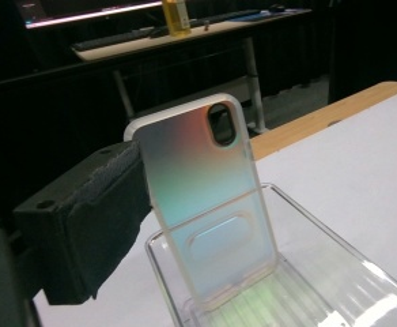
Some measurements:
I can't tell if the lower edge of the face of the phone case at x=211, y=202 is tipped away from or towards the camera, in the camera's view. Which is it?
away from the camera

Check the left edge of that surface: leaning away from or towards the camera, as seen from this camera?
towards the camera

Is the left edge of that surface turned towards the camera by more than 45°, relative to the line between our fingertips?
no

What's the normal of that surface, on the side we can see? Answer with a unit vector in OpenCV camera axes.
[0.33, 0.25, -0.91]

